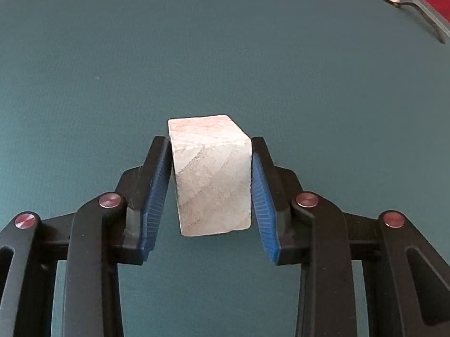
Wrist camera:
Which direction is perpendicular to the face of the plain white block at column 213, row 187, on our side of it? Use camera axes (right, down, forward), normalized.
x=0.22, y=0.37, z=-0.90

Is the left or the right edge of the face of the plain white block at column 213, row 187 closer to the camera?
The left edge.

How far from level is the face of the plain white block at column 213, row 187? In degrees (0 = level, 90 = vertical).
49°.

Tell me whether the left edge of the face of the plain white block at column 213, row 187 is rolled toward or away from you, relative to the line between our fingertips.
Toward me.

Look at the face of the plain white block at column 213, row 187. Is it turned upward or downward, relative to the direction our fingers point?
Upward.

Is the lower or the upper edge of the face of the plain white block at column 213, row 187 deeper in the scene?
The lower edge.

